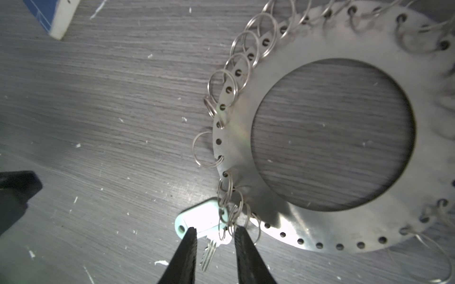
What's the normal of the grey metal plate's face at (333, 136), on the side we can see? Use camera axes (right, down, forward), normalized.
[-0.21, 0.12, -0.97]
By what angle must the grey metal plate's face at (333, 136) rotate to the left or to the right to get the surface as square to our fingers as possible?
turn it right by 17 degrees
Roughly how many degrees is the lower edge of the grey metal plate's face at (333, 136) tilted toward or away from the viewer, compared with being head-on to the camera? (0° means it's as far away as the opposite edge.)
away by 6 degrees
